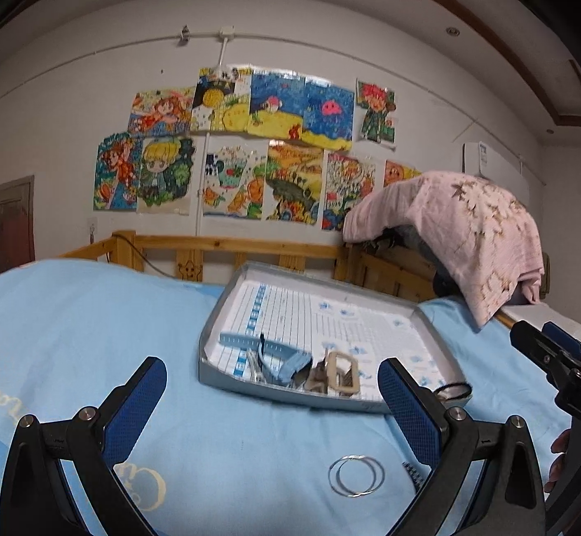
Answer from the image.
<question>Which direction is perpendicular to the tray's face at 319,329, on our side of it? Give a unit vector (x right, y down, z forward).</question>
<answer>[0.23, -0.89, -0.40]</answer>
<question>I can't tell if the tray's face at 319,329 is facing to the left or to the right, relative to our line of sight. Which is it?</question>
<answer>Right</answer>
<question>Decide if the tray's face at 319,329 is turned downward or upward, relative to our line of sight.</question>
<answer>Up</answer>
